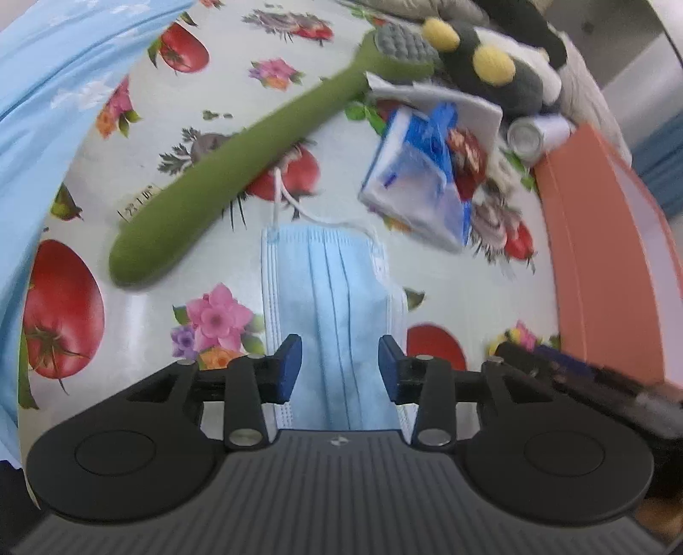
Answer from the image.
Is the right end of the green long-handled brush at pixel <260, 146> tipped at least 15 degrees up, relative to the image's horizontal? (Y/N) Y
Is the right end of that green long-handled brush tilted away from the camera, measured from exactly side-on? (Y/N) Y
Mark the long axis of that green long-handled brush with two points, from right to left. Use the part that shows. <424, 36> and <119, 287>
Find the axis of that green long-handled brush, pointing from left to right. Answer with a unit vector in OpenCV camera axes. (0.48, -0.74, 0.46)
